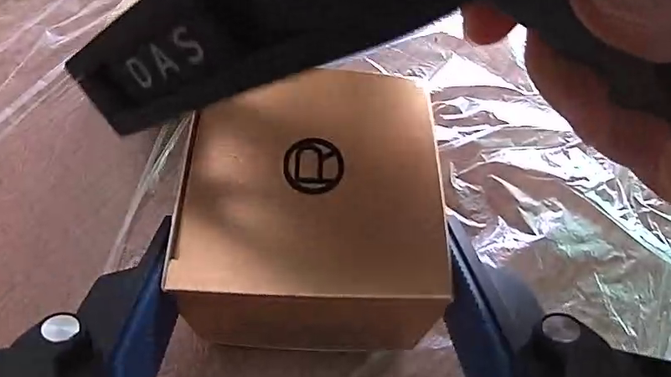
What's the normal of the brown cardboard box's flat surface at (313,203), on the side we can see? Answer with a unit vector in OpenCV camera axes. (0.09, -0.48, -0.87)
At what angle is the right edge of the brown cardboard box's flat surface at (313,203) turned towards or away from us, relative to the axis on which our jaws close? 2° away
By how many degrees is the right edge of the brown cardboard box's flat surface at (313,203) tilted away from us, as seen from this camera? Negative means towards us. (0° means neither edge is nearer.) 4
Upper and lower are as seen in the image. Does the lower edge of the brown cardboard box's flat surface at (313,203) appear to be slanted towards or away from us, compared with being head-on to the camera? towards
